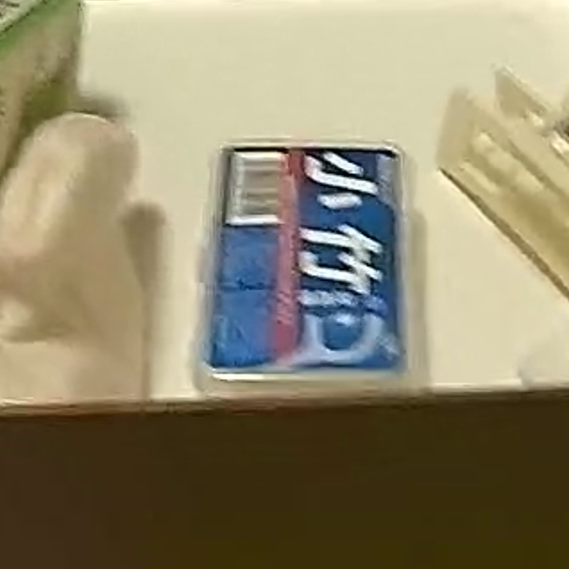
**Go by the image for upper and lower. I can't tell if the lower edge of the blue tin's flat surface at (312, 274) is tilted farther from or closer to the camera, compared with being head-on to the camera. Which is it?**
Closer

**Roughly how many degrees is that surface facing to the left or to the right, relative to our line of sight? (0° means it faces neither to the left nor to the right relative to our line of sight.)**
Left by 1°

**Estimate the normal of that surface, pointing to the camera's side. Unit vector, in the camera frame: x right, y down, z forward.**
(-0.03, -0.61, -0.79)

